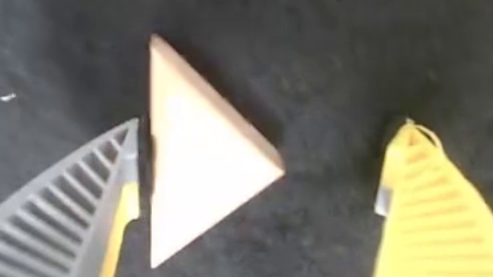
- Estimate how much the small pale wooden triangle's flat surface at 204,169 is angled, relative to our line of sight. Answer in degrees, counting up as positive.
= -33
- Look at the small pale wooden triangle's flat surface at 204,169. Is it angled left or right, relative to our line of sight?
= left
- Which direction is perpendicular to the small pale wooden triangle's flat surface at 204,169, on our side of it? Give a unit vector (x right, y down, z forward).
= (-0.20, 0.48, -0.85)
